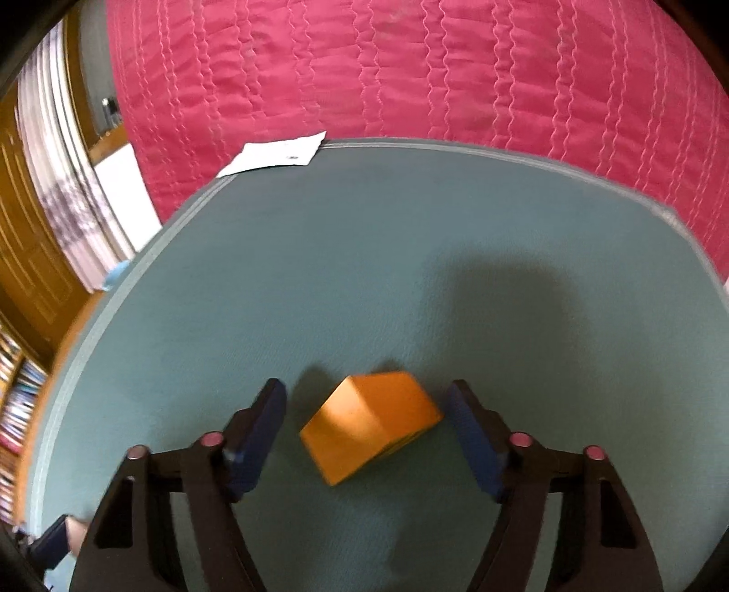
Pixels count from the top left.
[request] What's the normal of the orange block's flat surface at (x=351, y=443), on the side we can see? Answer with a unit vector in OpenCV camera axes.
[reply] x=-0.57, y=-0.08, z=-0.82
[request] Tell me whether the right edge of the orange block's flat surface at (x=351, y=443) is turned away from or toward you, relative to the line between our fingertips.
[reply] toward me
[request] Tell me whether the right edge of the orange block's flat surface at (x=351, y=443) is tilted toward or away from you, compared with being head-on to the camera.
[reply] toward me
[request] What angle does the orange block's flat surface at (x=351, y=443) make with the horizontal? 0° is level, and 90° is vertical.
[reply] 44°
